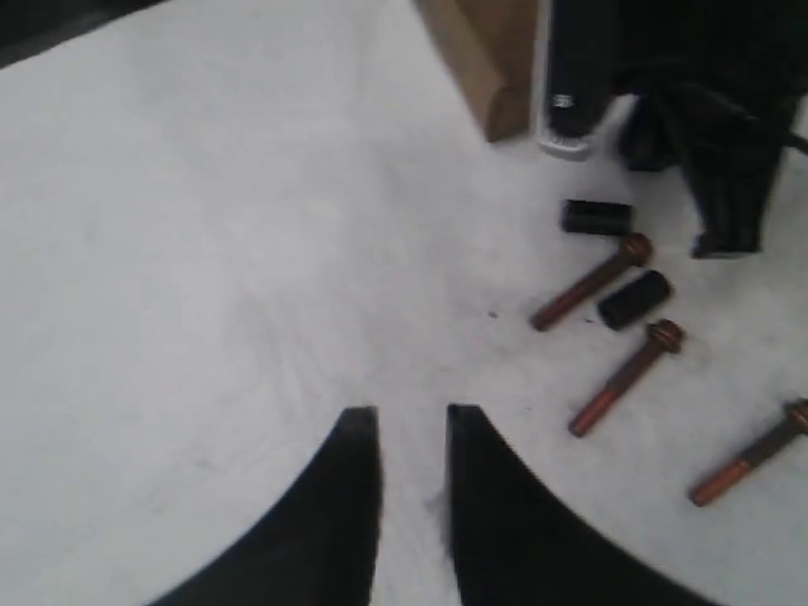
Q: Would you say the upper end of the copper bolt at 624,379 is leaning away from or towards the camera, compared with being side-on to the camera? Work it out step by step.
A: Ends: upper 676,324; lower 573,434
Axis, lower to upper (right, down, forward): (0.72, -0.68, 0.14)
Result: away from the camera
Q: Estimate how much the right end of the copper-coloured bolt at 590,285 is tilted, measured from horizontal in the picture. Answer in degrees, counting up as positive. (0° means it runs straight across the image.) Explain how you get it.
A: Ends: right 650,241; left 533,326
Result: 36
